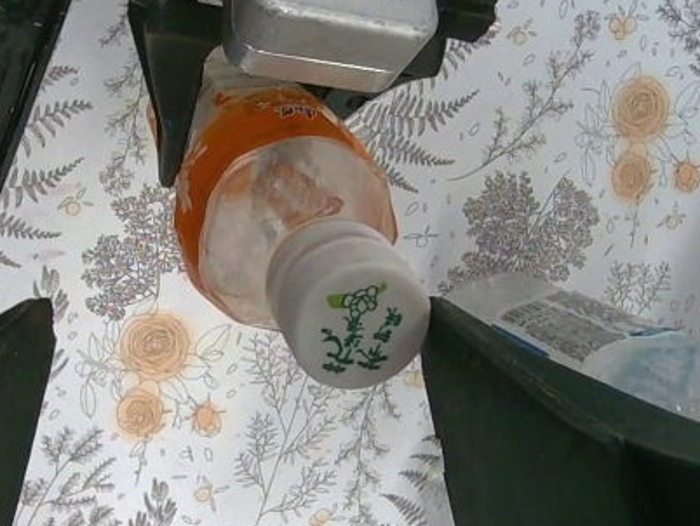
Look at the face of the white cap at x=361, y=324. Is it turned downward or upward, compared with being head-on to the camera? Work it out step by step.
Normal (right, down, forward): (0.31, 0.38, -0.87)
Result: Downward.
